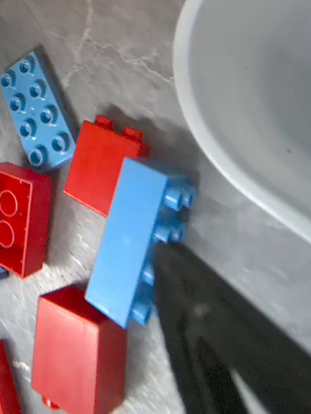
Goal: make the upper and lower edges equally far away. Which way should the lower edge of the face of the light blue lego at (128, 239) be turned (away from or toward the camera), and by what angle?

turn it toward the camera by 6 degrees

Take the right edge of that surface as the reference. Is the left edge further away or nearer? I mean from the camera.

further away

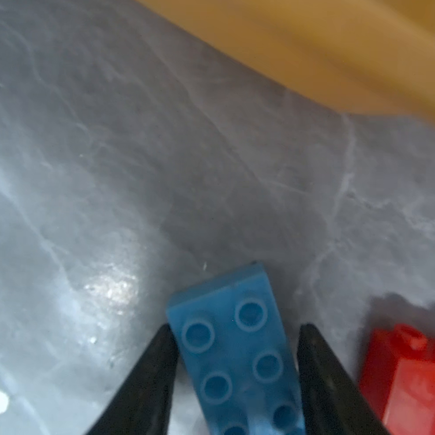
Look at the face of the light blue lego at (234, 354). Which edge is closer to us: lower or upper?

upper

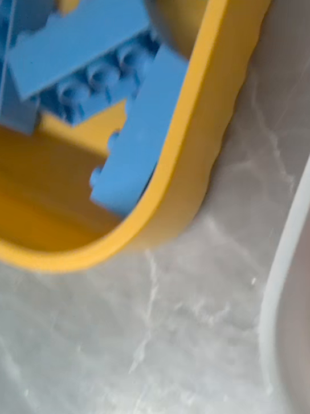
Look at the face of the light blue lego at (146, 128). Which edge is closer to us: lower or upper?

lower

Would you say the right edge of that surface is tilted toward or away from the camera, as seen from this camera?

toward

